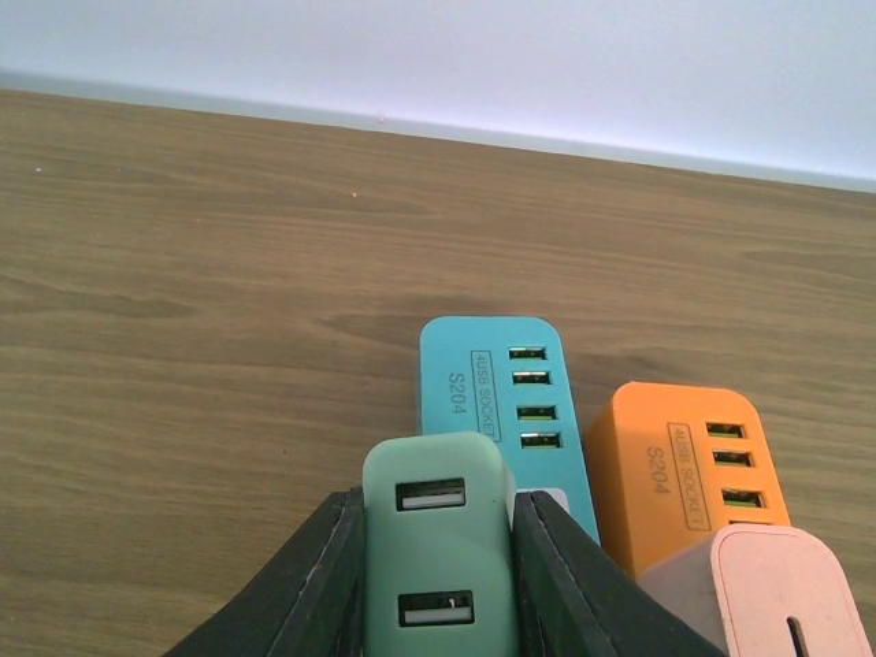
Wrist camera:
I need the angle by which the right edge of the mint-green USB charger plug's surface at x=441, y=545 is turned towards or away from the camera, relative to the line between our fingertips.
Towards by 8 degrees
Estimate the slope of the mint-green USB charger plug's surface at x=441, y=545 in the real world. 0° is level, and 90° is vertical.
14 degrees
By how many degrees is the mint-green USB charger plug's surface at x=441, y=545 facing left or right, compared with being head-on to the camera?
Left by 8 degrees
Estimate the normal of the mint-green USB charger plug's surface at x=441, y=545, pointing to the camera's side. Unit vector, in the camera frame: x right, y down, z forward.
(-0.15, -0.47, -0.87)
